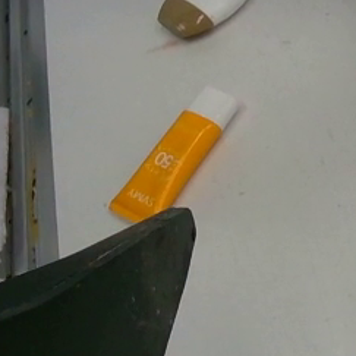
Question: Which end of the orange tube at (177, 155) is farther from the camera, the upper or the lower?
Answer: The upper end

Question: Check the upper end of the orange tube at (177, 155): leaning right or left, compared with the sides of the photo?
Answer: Right

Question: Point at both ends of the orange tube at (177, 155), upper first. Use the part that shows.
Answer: (226, 92) and (126, 221)

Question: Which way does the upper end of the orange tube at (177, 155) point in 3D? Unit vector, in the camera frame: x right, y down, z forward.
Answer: x=0.57, y=-0.80, z=0.17

